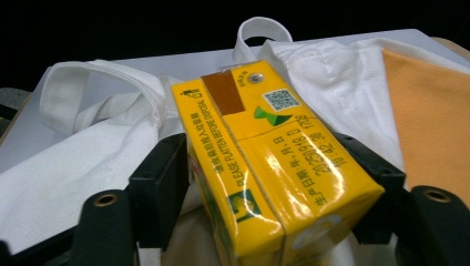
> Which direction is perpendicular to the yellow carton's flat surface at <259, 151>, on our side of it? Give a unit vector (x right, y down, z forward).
(-0.05, -0.64, -0.76)
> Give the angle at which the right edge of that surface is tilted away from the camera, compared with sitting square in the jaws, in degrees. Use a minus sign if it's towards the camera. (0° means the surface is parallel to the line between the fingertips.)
-3
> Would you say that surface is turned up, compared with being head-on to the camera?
Yes.
